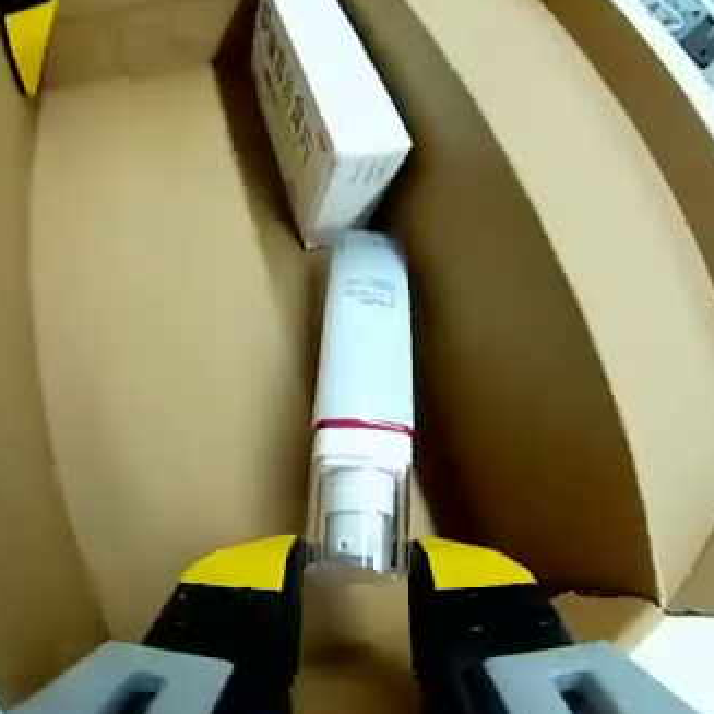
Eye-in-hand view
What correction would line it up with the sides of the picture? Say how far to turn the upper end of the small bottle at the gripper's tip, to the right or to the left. turn it to the left by 1 degree
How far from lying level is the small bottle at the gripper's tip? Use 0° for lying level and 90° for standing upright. 13 degrees
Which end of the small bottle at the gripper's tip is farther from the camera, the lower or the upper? the upper end
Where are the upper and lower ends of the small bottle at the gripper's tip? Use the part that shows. (x=365, y=232) and (x=359, y=572)
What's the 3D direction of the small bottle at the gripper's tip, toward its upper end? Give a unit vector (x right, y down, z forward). [0.02, -0.86, 0.50]
